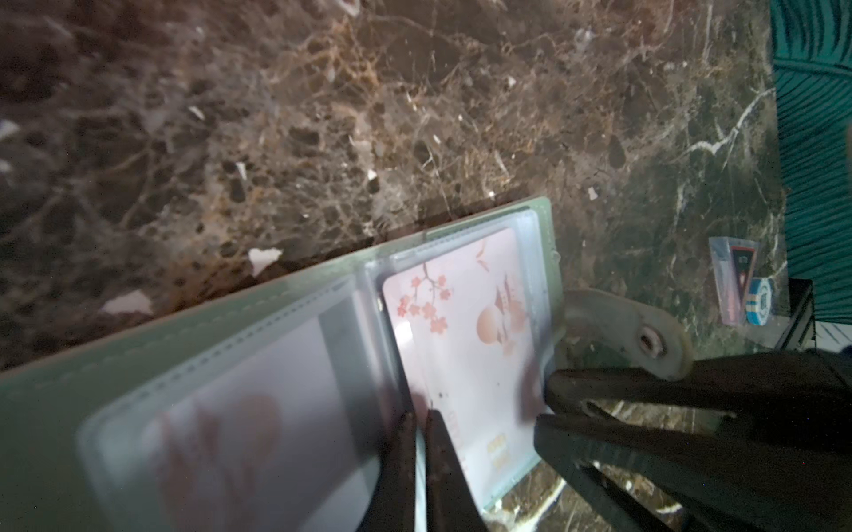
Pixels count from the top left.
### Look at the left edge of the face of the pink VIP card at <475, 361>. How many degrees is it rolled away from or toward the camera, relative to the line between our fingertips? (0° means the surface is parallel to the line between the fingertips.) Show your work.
Normal (right, down, forward): (0.49, 0.05, -0.87)
Line between the fingertips: (1.00, 0.00, 0.04)
Result: toward by 27°

